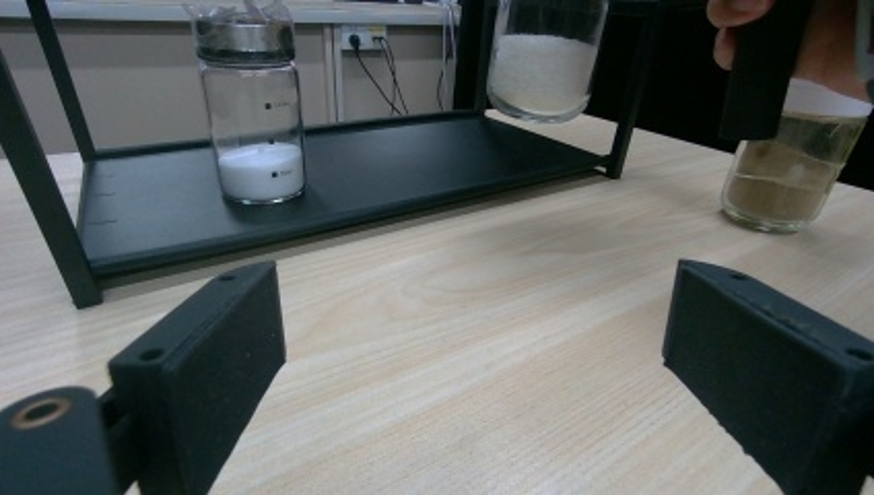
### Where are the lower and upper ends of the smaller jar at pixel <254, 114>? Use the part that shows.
<264, 203> and <242, 15>

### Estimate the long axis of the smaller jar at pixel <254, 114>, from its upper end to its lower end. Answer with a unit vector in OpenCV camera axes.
(-0.06, 0.89, 0.45)

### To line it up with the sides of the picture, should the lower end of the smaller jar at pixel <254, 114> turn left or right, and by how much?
turn it 7 deg left

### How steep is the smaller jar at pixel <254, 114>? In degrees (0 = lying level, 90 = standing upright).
88 deg

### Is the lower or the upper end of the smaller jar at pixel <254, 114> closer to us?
the upper end

